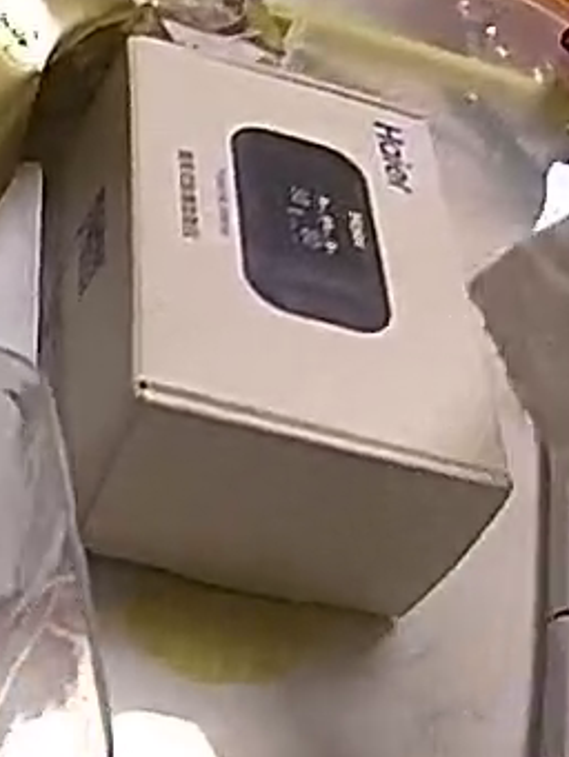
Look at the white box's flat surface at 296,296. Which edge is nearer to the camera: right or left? left
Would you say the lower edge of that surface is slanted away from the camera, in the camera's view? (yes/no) no
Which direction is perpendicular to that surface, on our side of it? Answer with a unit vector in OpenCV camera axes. x=0.38, y=-0.65, z=-0.66
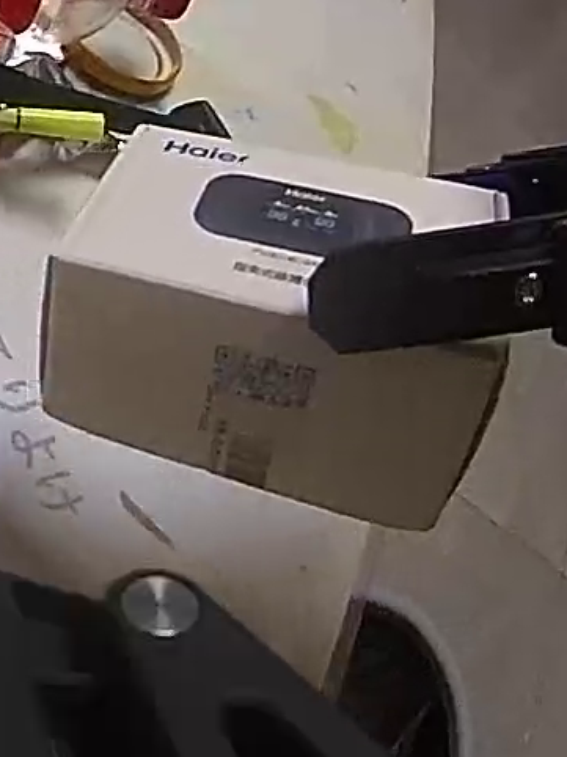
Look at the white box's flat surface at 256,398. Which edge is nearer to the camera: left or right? right
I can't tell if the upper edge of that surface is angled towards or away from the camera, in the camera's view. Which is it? towards
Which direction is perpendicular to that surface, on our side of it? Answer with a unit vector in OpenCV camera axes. x=-0.17, y=0.60, z=-0.78
